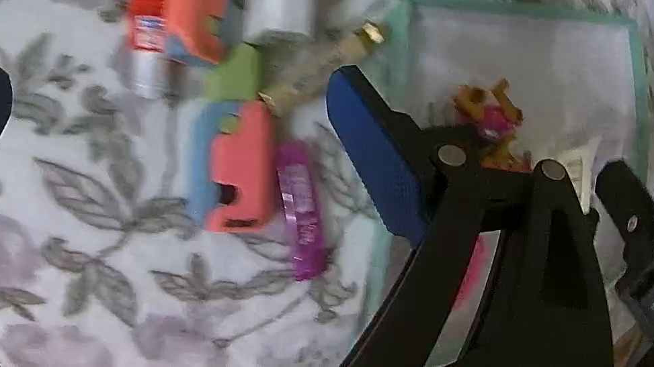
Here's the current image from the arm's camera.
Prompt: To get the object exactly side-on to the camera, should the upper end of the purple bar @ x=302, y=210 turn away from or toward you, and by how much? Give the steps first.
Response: Ends: upper x=289, y=141; lower x=312, y=279
Axis, lower to upper (right, down, forward): x=-0.21, y=-0.97, z=-0.14
Result: Turn it away from me by 11 degrees.

